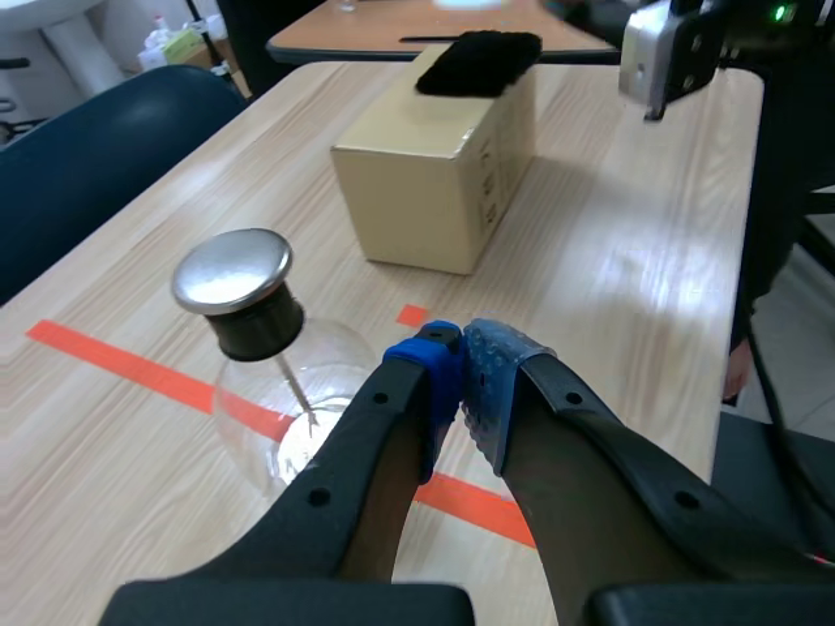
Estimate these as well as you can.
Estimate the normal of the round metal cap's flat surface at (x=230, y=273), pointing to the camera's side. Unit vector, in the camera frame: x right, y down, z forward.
(-0.12, -0.67, -0.73)

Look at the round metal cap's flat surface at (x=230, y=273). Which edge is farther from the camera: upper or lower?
upper

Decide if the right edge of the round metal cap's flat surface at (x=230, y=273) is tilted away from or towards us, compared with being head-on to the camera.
towards

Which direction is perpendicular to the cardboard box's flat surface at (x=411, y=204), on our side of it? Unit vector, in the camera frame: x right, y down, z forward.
(-0.40, 0.70, -0.59)

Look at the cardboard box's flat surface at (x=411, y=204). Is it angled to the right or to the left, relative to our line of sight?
left

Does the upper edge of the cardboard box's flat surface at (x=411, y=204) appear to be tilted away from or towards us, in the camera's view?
towards

